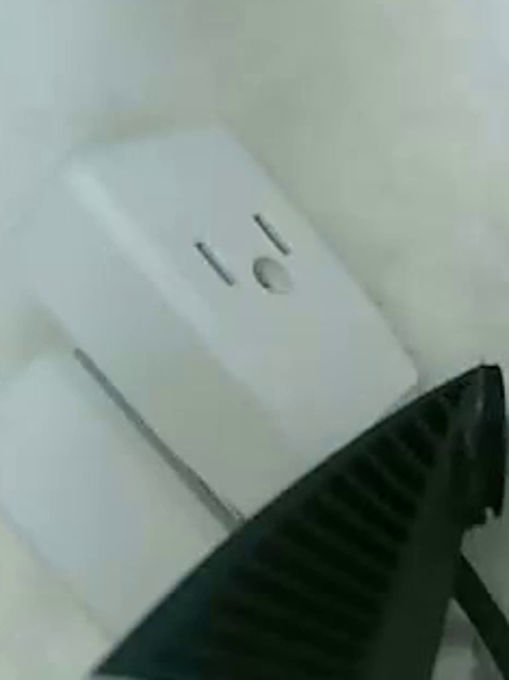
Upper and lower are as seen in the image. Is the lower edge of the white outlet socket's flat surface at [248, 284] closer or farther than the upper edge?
Closer
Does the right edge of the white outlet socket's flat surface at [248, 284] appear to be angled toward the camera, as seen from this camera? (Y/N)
N
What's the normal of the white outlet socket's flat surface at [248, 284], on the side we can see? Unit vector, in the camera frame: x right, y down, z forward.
[0.51, -0.51, -0.69]
